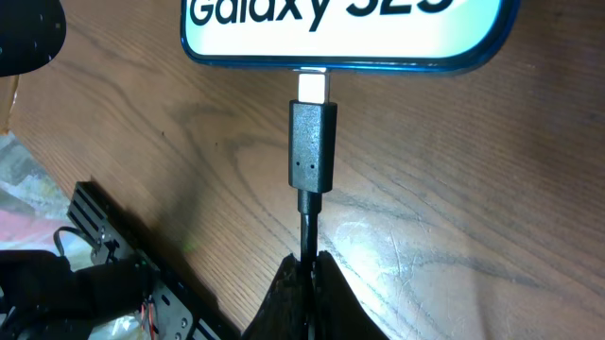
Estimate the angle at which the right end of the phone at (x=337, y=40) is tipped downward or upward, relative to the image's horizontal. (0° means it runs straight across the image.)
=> Upward by 1 deg
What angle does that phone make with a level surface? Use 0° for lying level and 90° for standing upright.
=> 5 deg
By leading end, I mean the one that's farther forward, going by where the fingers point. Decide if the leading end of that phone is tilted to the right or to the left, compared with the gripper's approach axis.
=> To the left
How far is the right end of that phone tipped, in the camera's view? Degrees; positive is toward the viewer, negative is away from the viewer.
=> 25
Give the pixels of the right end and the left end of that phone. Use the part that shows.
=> (x=511, y=39) and (x=181, y=42)
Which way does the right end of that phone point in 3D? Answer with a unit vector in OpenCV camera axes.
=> [0.90, 0.16, -0.40]
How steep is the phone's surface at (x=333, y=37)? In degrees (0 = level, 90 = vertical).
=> 11 deg
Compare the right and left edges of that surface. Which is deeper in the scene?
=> The left edge
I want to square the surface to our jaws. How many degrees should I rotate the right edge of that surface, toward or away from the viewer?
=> Turn it away from the viewer by 26 deg
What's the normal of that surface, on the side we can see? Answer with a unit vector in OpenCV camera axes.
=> [-0.43, 0.16, -0.89]
